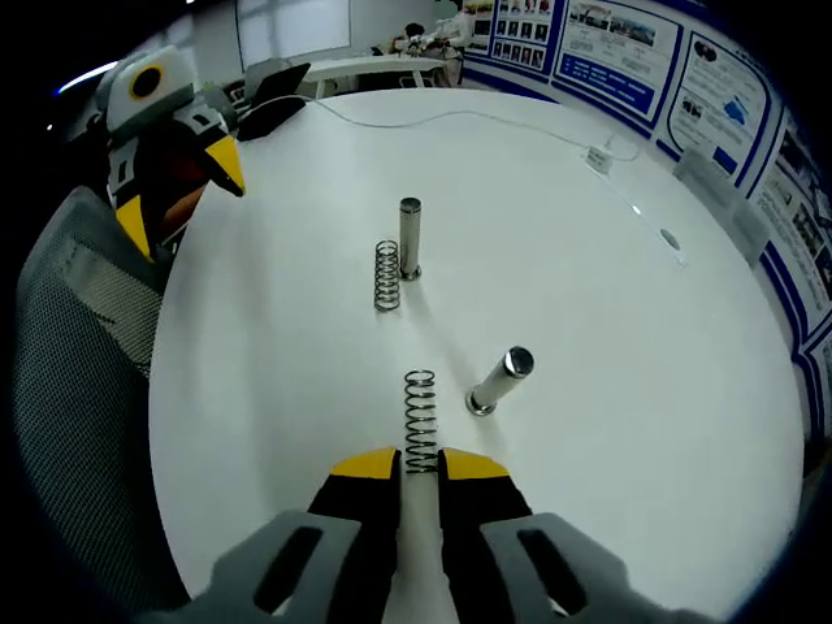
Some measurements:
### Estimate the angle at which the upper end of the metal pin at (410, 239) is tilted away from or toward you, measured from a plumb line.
toward by 1°

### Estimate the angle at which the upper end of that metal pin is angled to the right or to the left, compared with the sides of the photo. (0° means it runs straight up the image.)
right by 2°

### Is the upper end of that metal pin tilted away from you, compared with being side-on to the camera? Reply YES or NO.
NO

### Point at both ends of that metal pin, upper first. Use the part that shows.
(411, 198) and (408, 280)

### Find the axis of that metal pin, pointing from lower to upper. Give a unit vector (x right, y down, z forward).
(0.04, -0.54, -0.84)

